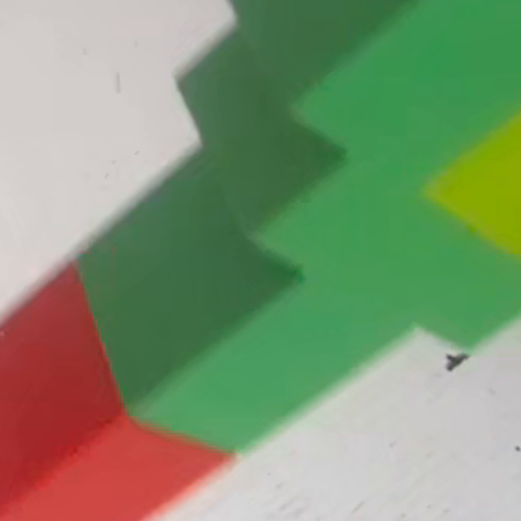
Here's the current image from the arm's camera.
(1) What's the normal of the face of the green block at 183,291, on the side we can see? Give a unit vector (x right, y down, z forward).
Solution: [-0.56, -0.12, -0.82]
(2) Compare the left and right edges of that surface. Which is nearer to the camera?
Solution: the right edge
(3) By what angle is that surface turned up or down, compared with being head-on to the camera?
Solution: up by 8°
